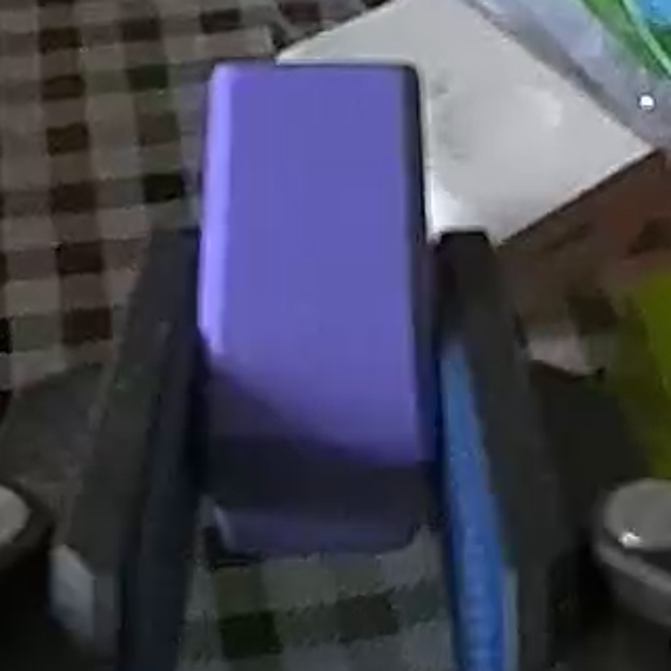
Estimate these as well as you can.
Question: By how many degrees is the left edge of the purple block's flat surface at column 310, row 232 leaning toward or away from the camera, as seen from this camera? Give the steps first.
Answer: Normal (right, down, forward): [-0.03, -0.30, -0.95]
Result: away by 3°

